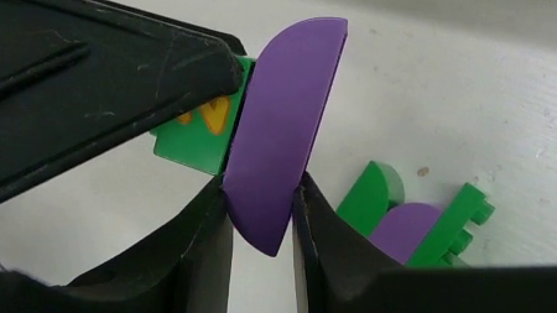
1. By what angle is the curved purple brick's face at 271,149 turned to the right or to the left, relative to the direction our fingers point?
5° left
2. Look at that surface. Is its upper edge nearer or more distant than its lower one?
nearer
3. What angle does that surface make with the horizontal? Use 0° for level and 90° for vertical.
28°
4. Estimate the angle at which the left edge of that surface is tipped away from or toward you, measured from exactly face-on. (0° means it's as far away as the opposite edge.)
5° away
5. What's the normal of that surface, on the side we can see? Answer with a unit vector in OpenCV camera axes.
x=-0.08, y=0.19, z=-0.98
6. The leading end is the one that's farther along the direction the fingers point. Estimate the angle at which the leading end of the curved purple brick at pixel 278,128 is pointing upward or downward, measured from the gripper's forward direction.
47° up
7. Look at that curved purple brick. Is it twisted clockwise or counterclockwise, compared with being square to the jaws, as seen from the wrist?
CW
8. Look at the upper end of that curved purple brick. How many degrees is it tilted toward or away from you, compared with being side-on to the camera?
9° toward
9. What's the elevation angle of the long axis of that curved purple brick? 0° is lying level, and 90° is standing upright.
8°
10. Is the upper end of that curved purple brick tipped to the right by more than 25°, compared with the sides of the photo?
no
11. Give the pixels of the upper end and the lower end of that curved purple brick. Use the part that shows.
311,10 and 244,248
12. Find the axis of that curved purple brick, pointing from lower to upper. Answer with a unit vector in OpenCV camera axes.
x=0.27, y=-0.94, z=-0.20
